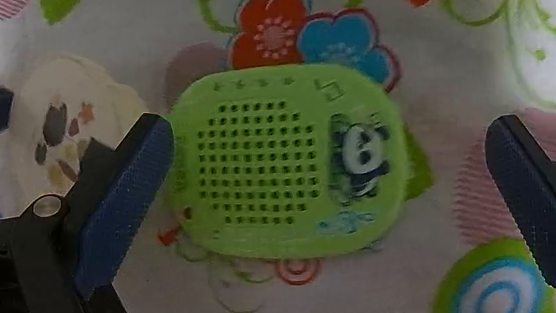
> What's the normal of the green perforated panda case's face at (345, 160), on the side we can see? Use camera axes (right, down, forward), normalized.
(-0.25, 0.01, -0.97)
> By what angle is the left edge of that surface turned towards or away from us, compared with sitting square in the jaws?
8 degrees away
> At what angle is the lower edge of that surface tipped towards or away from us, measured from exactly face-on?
2 degrees away
